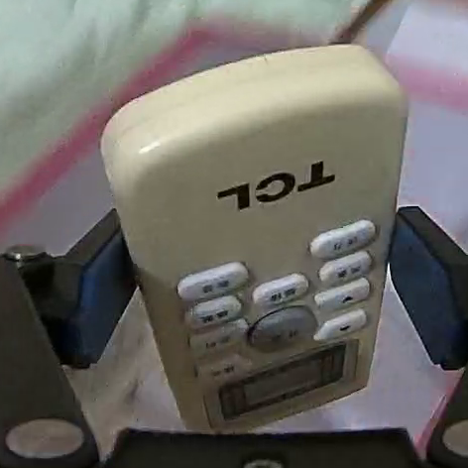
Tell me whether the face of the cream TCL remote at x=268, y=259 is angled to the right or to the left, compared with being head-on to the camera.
right

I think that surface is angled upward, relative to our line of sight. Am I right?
no

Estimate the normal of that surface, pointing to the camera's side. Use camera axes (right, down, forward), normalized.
[0.24, 0.65, -0.72]

